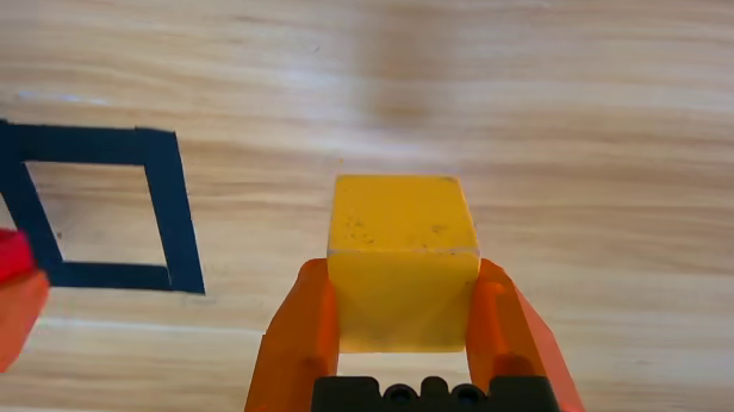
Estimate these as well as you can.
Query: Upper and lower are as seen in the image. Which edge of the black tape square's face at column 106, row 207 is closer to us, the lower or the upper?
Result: Upper
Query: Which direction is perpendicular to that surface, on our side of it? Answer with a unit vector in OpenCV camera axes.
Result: [-0.05, 0.47, -0.88]
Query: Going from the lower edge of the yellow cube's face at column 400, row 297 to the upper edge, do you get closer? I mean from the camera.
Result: Yes
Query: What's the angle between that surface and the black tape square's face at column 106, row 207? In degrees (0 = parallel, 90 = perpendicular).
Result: 3°
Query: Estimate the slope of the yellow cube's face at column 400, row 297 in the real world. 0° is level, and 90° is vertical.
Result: 3°
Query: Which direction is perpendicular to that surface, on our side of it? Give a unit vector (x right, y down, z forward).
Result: [-0.01, 0.49, -0.87]
